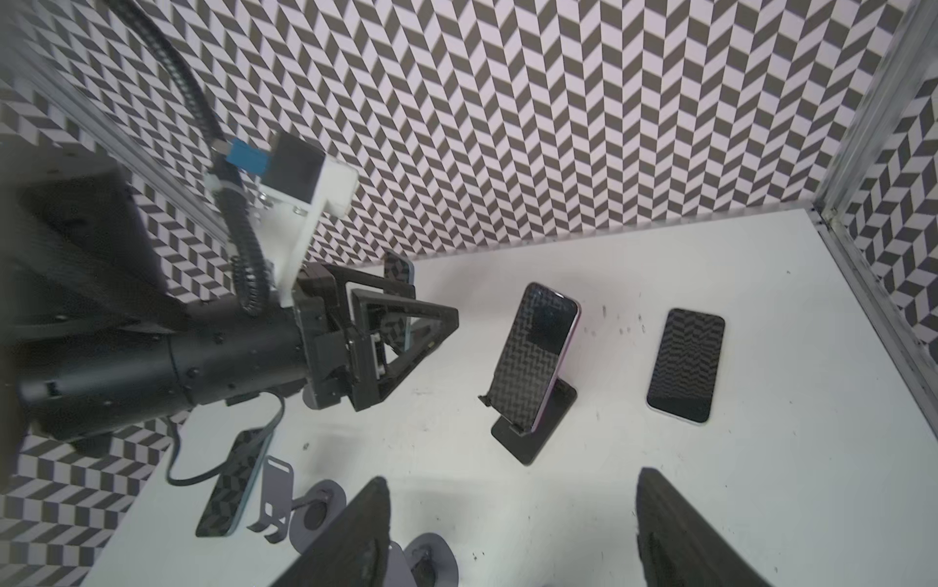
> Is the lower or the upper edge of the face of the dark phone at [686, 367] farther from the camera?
the upper edge
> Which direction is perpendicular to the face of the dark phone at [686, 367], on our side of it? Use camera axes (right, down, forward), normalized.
[-0.31, -0.63, -0.72]
